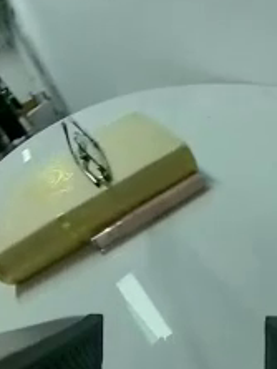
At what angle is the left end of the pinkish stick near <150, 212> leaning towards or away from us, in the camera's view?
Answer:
towards by 3 degrees
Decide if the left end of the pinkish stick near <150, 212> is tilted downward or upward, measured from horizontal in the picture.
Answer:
down
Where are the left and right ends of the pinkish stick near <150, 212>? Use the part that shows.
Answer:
<94, 246> and <205, 178>
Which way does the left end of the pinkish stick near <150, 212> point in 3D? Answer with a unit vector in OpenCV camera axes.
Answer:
(-0.86, 0.51, -0.07)
